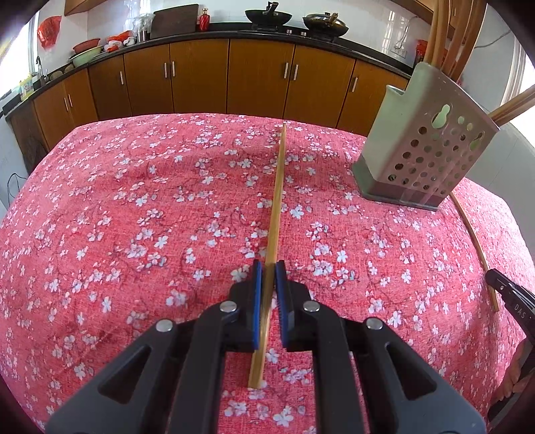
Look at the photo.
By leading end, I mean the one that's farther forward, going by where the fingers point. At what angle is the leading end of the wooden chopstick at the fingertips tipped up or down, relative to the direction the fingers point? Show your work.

Ends: upper (284, 123); lower (256, 388)
Axis, lower to upper (right, down, forward): [0.10, -0.79, 0.61]
Fingers: [-0.02, -0.26, 0.97]
Result: up by 37°

